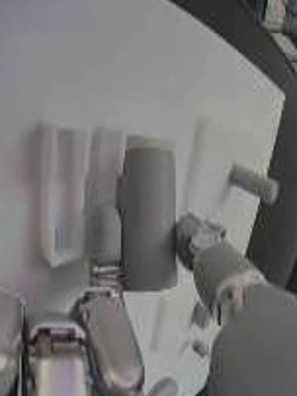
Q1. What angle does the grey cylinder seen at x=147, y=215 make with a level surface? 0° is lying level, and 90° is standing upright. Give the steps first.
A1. Ends: upper x=148, y=139; lower x=146, y=289
Axis, lower to upper (right, down, forward): x=0.01, y=-0.98, z=0.18
Up: x=0.67, y=0.29, z=-0.68
Result: 24°

